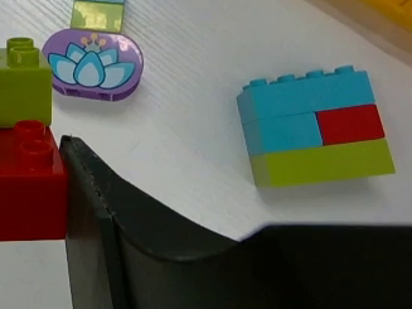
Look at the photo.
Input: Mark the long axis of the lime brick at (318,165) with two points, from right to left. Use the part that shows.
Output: (391,156) and (253,173)
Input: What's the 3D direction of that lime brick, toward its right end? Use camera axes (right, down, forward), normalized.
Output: (0.97, -0.16, 0.18)
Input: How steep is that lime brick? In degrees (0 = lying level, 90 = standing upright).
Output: 0°
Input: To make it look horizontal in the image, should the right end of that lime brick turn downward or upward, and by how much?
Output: Turn it 7° downward
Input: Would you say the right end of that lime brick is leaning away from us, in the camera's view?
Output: Yes
